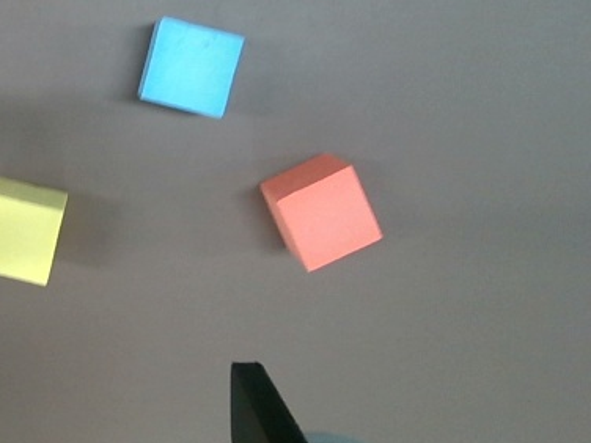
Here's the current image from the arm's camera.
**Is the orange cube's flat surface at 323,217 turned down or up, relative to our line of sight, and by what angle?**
down by 15°

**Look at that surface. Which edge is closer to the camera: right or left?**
left

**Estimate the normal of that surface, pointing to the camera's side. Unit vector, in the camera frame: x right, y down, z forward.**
x=0.23, y=0.26, z=-0.94

